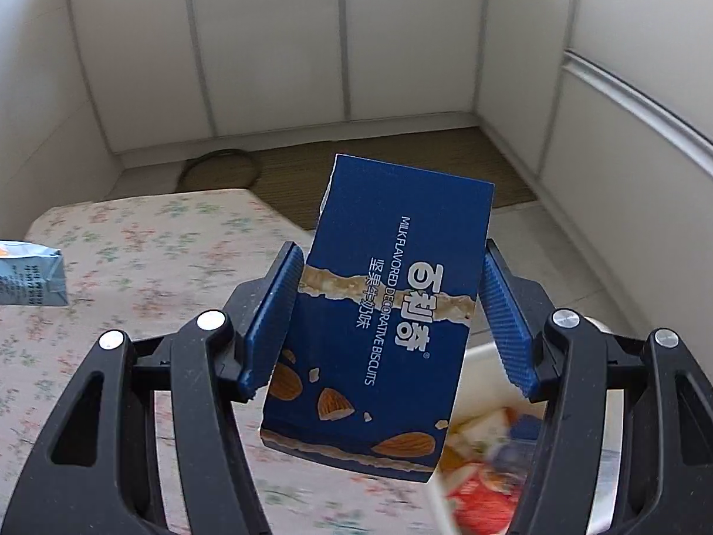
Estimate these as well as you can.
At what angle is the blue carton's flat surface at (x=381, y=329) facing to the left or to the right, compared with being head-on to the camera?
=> left by 1 deg
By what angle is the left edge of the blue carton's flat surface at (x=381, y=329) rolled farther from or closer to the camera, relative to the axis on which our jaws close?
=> 0 deg
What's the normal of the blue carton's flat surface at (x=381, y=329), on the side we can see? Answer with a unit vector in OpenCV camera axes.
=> (-0.07, -0.27, -0.96)
